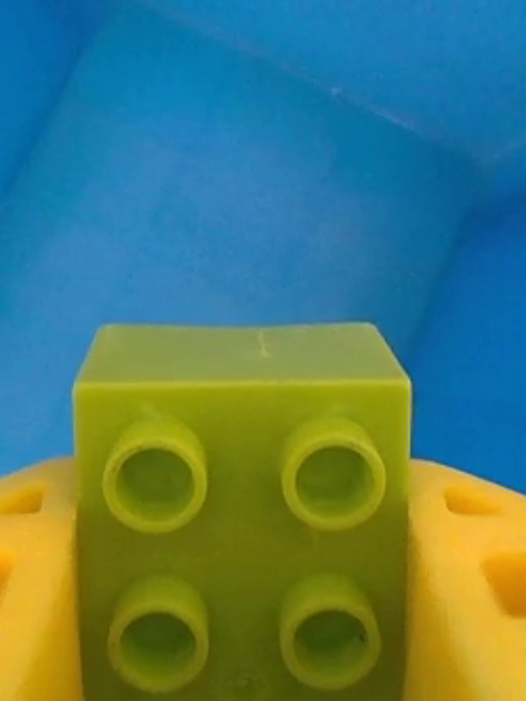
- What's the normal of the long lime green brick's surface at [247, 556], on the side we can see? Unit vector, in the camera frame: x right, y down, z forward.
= x=0.05, y=0.28, z=-0.96
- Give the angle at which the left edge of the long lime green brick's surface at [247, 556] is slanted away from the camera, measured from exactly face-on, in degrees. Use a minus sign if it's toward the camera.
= -2
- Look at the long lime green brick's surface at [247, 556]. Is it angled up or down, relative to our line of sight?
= Down
